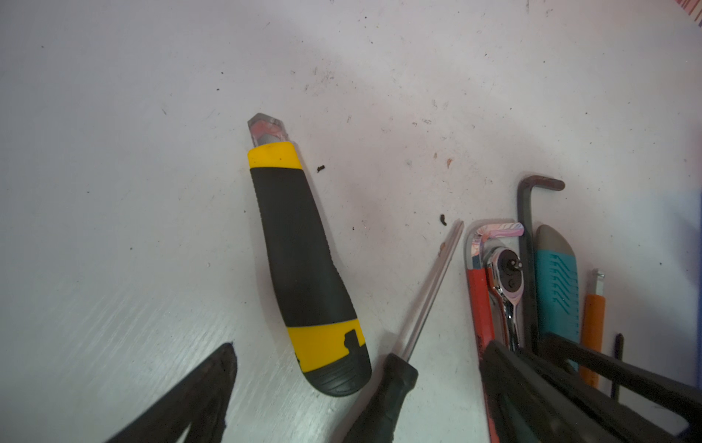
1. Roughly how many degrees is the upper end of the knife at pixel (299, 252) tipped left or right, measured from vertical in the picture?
16 degrees left
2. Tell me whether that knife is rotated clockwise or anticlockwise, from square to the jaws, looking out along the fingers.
anticlockwise
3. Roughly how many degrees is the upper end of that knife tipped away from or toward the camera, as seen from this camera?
6 degrees away
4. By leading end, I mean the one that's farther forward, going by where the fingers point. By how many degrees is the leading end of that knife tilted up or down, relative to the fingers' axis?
55 degrees up
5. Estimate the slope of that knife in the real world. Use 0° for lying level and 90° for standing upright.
3 degrees
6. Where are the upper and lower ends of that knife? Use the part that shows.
(260, 113) and (340, 400)
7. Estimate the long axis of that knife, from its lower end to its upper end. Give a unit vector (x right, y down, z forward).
[-0.31, -0.94, 0.13]
